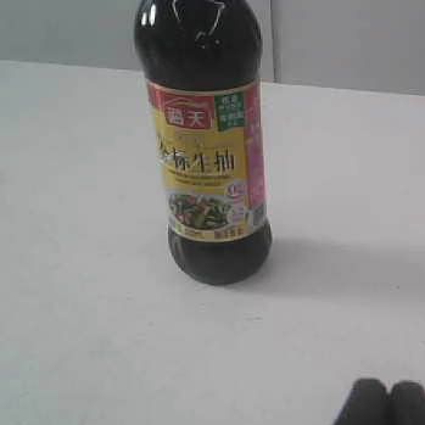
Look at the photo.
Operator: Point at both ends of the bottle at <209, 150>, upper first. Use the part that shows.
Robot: <190, 0> and <226, 285>
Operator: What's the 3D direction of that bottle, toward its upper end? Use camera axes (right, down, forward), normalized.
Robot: (-0.09, -0.83, -0.55)
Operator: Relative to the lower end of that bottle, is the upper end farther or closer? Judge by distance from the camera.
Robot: closer
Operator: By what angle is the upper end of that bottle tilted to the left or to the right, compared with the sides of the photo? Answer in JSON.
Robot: {"direction": "left", "degrees": 7}
